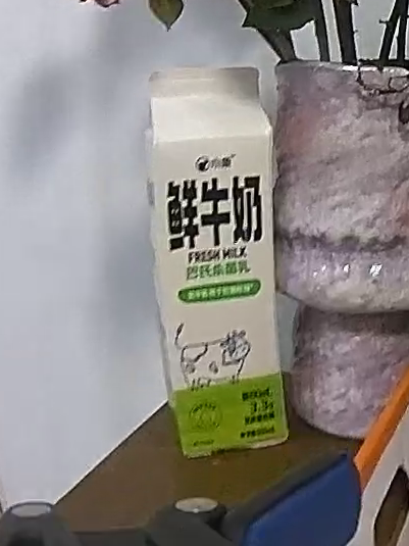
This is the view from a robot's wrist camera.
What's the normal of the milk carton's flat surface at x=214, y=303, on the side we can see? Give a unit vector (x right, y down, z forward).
(0.14, 0.26, -0.96)
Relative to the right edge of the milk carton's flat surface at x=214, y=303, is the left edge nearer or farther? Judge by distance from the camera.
Nearer
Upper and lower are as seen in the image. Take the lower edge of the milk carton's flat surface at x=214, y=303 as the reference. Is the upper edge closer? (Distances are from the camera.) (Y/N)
Y
